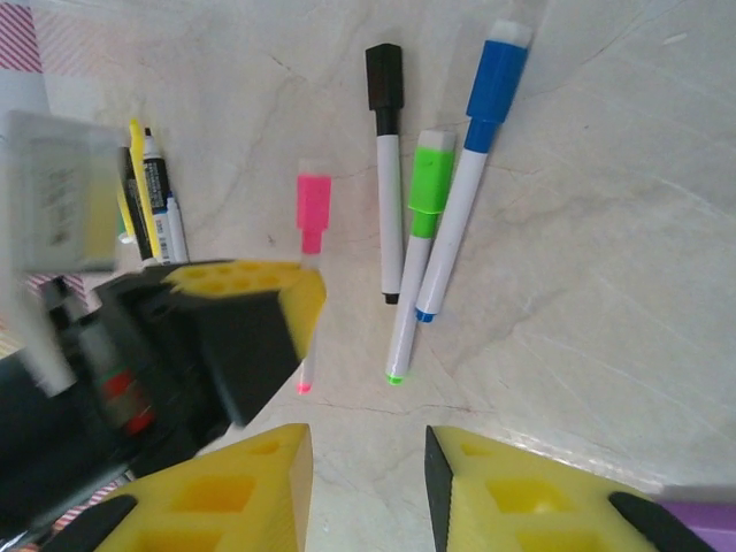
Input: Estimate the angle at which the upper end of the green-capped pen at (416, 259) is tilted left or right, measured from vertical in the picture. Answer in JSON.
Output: {"direction": "right", "degrees": 11}
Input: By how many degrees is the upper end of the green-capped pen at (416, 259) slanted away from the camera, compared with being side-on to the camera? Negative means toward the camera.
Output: -23
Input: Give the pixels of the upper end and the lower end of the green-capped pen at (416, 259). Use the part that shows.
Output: (441, 131) and (392, 384)
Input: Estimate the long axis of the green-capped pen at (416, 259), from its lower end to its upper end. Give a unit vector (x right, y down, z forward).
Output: (0.13, -0.90, -0.40)
